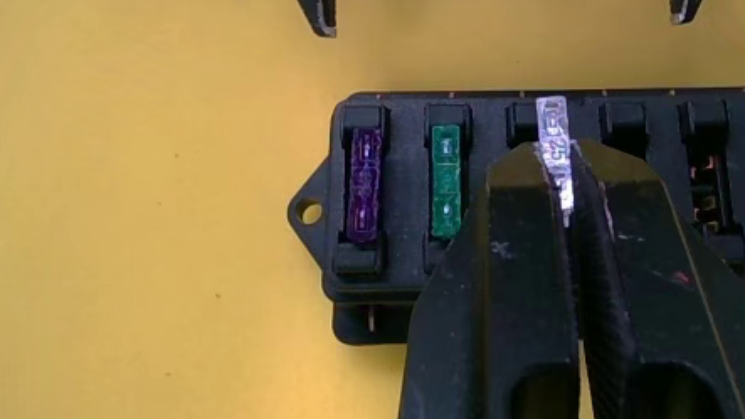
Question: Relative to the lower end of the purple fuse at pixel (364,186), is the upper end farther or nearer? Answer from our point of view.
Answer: farther

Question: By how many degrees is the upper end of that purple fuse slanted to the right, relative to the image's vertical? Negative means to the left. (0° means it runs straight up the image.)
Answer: 4

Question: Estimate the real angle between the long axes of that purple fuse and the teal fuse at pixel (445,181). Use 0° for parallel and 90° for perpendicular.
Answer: 6 degrees

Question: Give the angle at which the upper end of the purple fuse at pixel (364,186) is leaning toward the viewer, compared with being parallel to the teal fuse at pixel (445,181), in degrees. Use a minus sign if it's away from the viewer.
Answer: -6

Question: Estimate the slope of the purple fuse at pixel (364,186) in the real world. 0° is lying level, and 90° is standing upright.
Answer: 3 degrees

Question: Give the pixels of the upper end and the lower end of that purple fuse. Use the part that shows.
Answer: (367,129) and (360,243)

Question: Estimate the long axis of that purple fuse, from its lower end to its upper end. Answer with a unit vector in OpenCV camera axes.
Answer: (0.04, -0.97, 0.23)

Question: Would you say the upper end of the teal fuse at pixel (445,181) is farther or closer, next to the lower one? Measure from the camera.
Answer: farther

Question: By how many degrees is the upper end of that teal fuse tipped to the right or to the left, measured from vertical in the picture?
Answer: 0 degrees

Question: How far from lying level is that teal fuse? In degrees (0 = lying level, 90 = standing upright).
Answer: 3 degrees

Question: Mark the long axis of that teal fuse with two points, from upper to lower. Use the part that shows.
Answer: (445,125) and (445,238)

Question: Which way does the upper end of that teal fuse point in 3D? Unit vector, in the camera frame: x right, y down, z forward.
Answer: (0.01, -0.99, 0.13)

